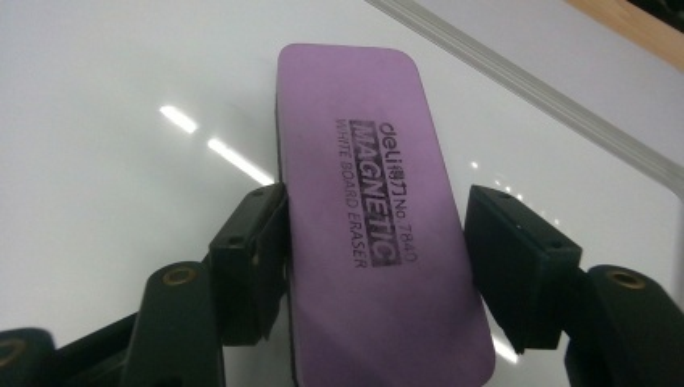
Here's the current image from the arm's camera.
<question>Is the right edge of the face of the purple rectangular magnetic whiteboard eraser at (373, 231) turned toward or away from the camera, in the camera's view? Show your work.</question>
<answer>Normal (right, down, forward): x=0.14, y=-0.39, z=-0.91
Result: away from the camera</answer>
